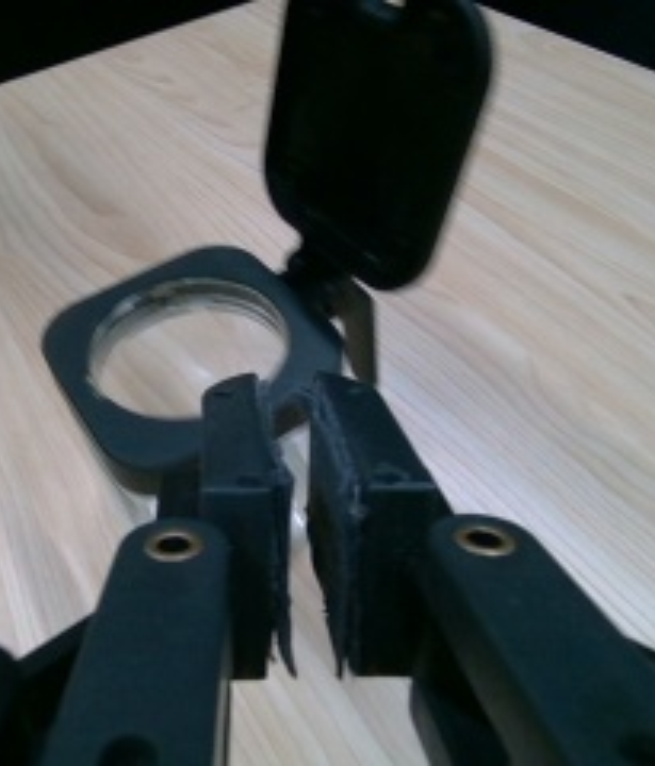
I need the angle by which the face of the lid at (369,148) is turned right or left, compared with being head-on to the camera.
43 degrees left
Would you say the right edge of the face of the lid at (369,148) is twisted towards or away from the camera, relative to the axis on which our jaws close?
towards the camera
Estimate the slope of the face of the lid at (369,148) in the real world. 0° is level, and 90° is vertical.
79 degrees
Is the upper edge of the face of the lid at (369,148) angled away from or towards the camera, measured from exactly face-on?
towards the camera
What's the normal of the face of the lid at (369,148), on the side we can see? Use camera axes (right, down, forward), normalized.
(-0.71, 0.37, -0.60)
